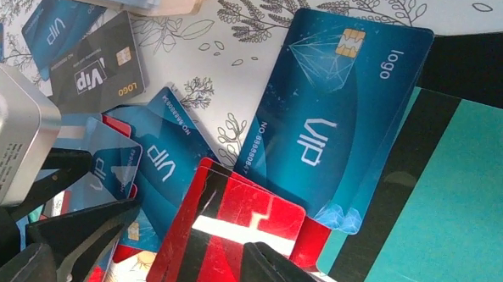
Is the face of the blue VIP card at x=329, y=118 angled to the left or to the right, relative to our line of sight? To the left.
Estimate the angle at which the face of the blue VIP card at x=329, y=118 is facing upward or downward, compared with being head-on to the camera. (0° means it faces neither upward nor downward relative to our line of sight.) Upward by 3°.
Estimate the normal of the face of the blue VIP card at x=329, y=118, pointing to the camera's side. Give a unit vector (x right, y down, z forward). (-0.39, 0.00, -0.92)
